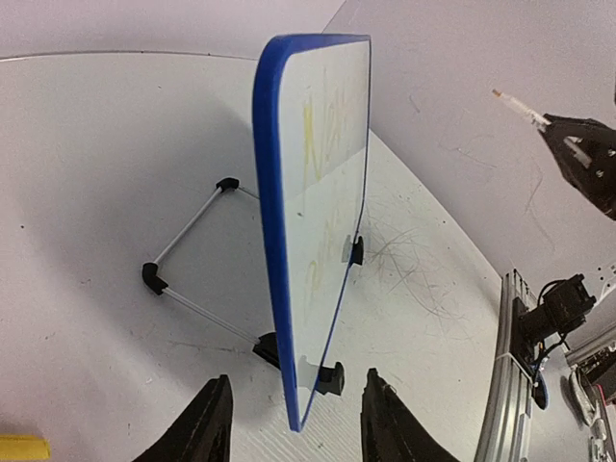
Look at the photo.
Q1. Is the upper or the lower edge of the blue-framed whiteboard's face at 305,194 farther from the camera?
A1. lower

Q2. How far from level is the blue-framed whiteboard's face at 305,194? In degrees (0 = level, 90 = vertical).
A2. 55 degrees

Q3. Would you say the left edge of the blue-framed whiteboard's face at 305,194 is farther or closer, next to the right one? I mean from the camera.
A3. closer

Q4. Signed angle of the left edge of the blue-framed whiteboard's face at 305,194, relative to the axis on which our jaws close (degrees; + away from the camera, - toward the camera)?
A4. -74

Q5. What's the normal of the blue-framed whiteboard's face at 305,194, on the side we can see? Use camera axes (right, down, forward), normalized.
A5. [0.97, 0.13, -0.23]

